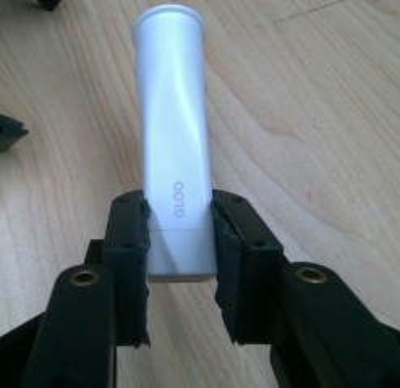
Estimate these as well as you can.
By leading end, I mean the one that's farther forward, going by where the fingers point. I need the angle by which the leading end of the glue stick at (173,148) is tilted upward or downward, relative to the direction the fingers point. 59° up
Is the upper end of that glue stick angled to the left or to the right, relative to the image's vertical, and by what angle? 5° left
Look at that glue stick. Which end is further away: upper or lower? upper
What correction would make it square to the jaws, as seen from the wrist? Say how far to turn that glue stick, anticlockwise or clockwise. turn it 4° clockwise
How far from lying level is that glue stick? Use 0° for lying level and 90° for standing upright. 11°
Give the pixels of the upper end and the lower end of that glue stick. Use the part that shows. (162,4) and (184,280)
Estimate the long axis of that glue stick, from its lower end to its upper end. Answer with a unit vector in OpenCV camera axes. [-0.09, -0.97, 0.21]
